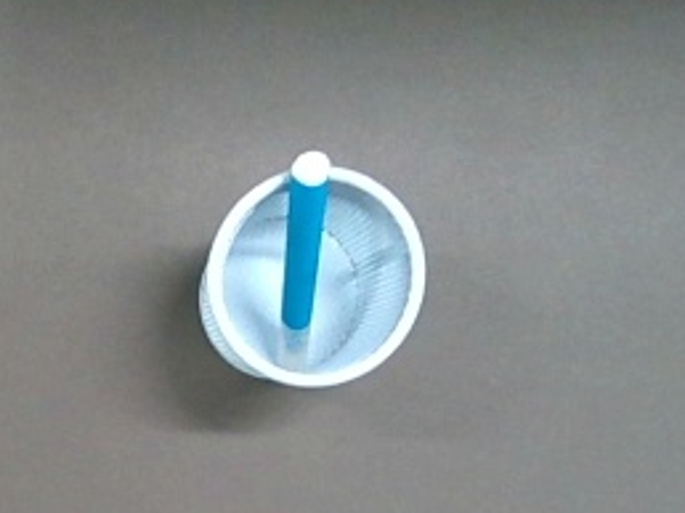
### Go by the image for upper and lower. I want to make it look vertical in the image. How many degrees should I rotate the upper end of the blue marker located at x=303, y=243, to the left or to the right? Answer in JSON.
{"turn": "left", "degrees": 5}

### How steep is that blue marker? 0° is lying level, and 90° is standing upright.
57 degrees

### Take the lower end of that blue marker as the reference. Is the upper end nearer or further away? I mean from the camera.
Nearer

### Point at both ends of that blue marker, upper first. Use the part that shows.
x=312, y=152 and x=295, y=330

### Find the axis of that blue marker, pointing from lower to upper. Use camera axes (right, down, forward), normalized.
[0.07, -0.62, -0.78]

